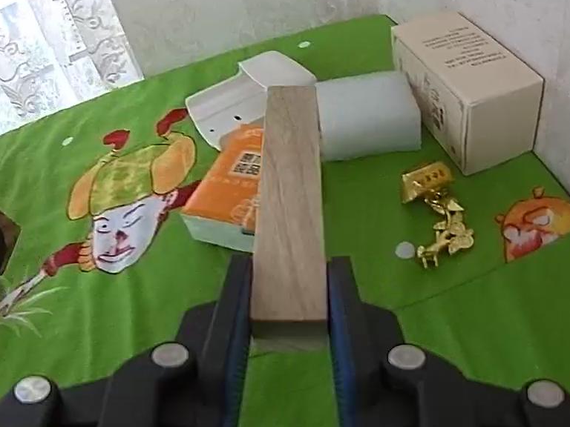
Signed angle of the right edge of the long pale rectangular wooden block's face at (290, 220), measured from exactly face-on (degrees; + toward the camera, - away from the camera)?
3

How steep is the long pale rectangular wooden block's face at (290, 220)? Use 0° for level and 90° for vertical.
9 degrees

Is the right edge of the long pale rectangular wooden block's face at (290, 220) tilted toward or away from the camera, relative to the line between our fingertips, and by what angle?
2 degrees toward

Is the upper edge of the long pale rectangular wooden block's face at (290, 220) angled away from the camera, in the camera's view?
yes

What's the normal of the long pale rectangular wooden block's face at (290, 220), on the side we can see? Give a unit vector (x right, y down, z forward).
(-0.05, -0.62, -0.78)

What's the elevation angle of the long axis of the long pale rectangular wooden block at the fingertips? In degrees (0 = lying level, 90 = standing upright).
2 degrees

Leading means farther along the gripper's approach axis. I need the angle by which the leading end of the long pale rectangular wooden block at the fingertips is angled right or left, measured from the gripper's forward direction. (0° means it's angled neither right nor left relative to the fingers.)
0 degrees

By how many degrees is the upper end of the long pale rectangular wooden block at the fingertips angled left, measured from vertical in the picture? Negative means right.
0

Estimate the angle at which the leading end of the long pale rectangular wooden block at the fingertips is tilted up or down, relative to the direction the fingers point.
30 degrees up

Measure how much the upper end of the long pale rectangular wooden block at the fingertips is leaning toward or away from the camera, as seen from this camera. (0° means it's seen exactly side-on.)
42 degrees away

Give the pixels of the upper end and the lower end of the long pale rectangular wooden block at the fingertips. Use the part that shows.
(288, 85) and (290, 348)

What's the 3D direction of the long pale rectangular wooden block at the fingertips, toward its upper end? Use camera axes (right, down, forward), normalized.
(0.00, -0.78, 0.62)

